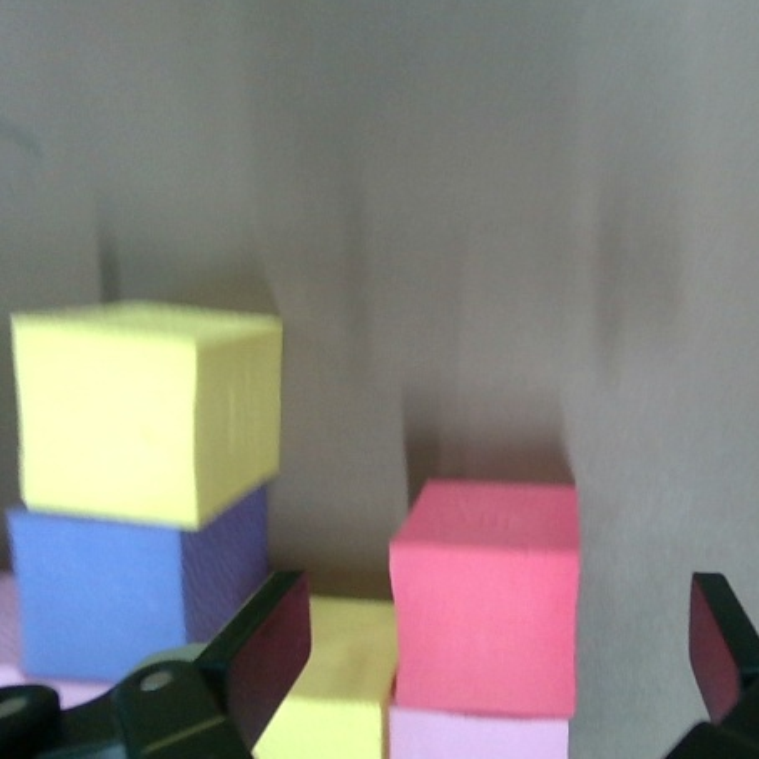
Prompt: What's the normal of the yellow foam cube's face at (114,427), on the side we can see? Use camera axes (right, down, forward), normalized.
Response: (-0.27, 0.20, -0.94)

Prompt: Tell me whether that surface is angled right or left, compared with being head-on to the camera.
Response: Left

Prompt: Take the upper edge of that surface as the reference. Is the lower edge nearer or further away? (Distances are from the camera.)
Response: Further away

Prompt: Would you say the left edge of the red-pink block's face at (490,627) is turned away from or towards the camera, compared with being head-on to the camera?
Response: Away

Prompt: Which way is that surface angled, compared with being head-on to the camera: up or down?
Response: Down

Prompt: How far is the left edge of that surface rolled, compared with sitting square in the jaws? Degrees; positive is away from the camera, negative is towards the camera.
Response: 3

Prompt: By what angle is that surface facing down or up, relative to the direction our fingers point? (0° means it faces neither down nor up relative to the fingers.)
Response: Down by 4 deg

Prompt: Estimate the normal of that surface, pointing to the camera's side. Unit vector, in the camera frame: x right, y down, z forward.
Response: (-0.29, 0.18, -0.94)

